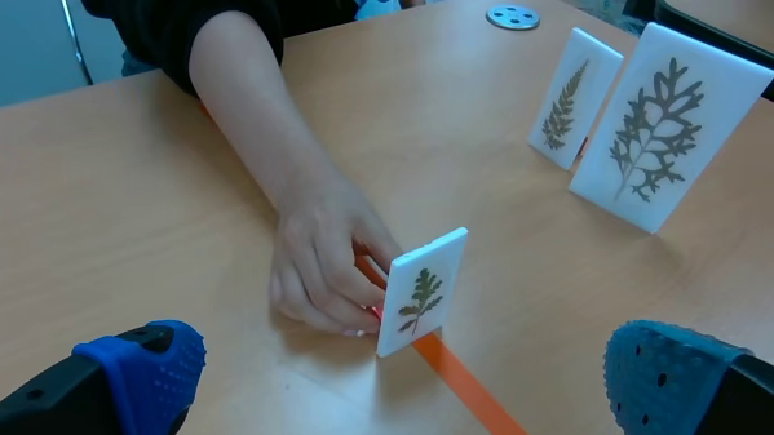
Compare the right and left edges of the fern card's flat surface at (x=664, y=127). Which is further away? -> the left edge
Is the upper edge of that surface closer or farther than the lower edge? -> closer
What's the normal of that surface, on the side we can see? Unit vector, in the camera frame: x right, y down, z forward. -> (-0.66, 0.43, -0.62)
